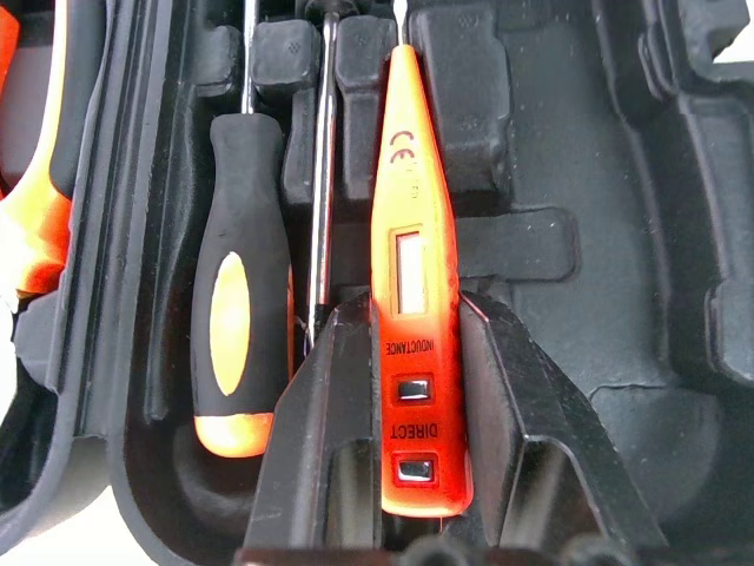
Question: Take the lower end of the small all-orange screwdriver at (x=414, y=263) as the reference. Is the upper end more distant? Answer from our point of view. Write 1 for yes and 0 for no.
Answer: 1

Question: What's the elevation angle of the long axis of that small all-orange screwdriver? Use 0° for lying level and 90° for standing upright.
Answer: 5°.

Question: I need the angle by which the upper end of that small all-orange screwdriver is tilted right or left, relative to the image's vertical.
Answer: Left by 3°.

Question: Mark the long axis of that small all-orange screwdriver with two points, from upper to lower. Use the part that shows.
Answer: (x=399, y=0) and (x=426, y=517)

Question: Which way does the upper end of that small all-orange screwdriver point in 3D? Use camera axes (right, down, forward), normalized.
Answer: (-0.02, -0.95, 0.31)

